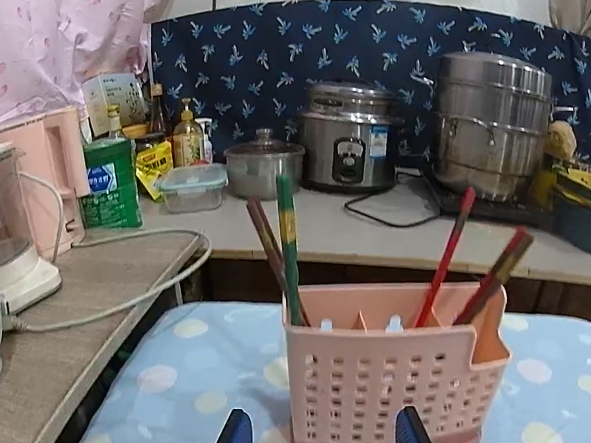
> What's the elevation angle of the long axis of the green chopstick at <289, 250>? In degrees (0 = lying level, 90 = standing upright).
83 deg
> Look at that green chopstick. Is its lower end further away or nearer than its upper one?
Further away
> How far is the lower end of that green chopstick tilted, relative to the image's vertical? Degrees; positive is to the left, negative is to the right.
-4
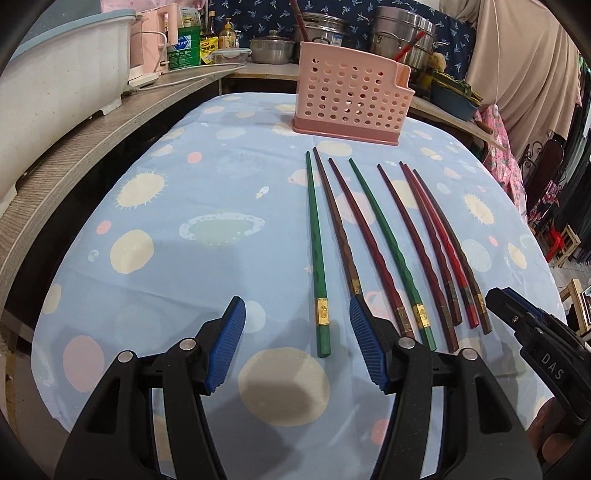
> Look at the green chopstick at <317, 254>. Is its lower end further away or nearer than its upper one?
Nearer
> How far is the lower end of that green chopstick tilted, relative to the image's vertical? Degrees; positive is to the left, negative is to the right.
-5
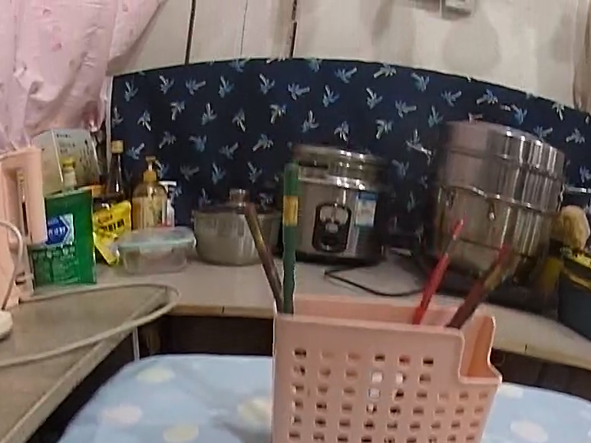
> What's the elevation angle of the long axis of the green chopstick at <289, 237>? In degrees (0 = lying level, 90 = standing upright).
82 deg
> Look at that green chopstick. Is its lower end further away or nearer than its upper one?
Further away
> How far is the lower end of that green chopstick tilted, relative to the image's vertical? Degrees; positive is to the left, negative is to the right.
1
